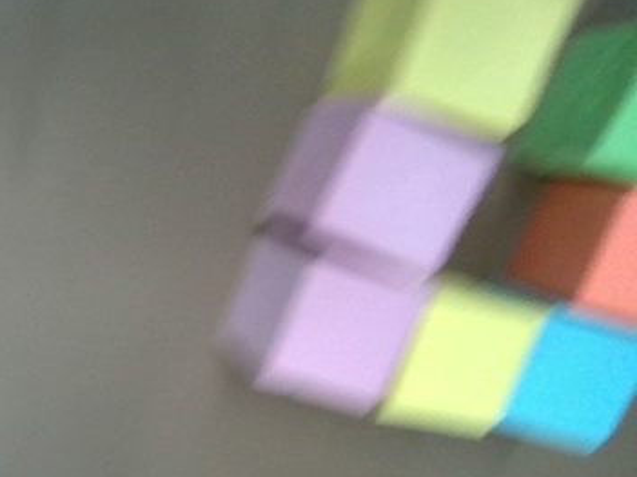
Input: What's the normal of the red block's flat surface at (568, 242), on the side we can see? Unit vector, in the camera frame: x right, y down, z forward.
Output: (-0.91, -0.18, -0.36)
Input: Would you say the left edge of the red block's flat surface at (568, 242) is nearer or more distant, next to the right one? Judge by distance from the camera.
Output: More distant.
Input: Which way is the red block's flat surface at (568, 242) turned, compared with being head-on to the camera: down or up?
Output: Up.
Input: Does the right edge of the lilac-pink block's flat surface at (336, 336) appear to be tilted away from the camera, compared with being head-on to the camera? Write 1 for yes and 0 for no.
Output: 1
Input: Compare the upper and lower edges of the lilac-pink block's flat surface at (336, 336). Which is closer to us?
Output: Upper.
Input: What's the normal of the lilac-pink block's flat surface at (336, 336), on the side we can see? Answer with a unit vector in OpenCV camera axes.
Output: (0.44, 0.19, -0.88)
